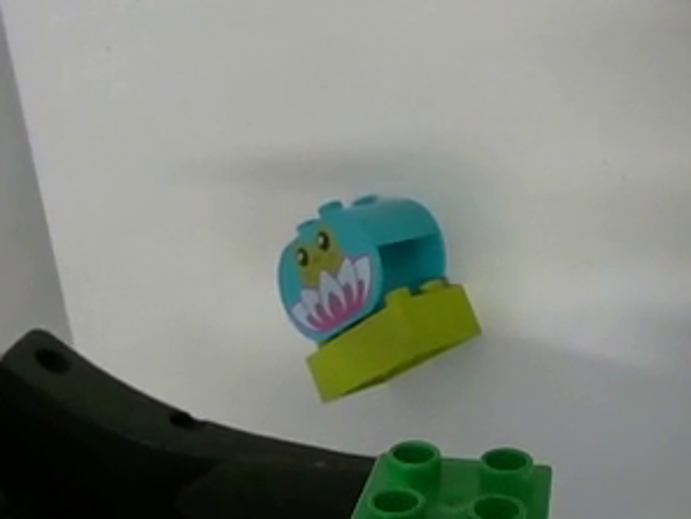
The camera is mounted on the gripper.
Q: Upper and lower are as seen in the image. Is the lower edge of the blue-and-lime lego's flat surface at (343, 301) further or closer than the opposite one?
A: Further
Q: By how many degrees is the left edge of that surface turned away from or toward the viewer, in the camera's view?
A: 52 deg away from the viewer
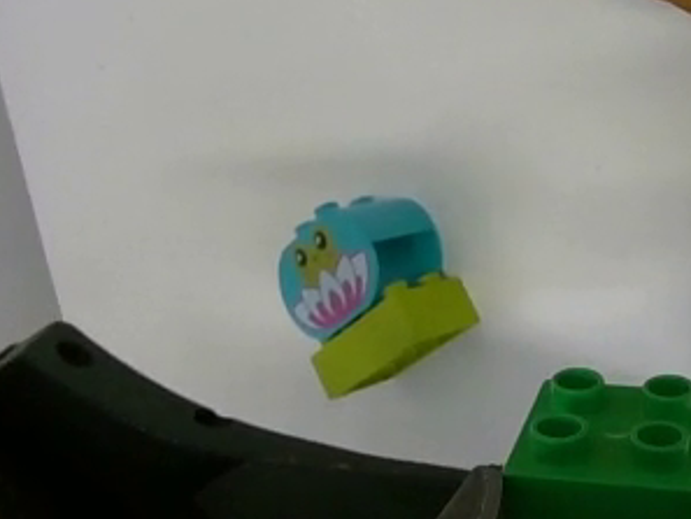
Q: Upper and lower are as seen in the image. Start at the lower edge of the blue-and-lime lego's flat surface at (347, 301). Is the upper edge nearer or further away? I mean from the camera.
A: Nearer
